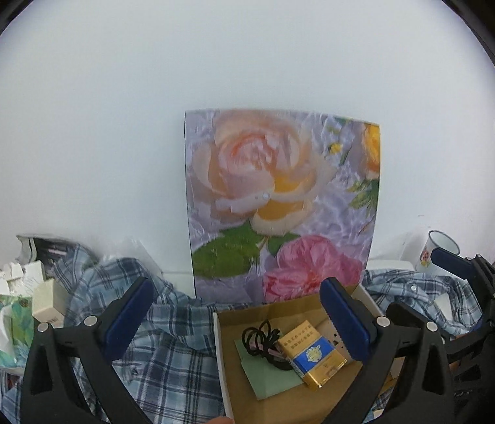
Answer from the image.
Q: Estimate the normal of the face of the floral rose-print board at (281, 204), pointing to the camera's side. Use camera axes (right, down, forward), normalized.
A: (0.02, 0.21, -0.98)
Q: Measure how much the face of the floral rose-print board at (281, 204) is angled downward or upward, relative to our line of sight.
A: 10 degrees down
